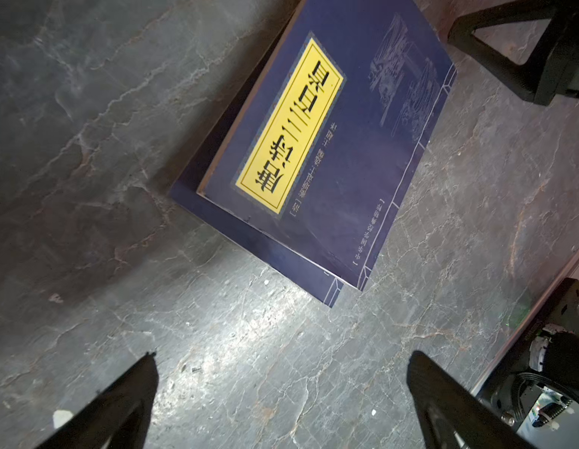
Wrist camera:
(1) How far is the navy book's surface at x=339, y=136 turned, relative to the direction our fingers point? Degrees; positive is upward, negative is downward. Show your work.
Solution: Normal (right, down, forward): (0.51, 0.11, -0.85)
Fingers: (-0.04, -0.45, 0.89)
Result: 19
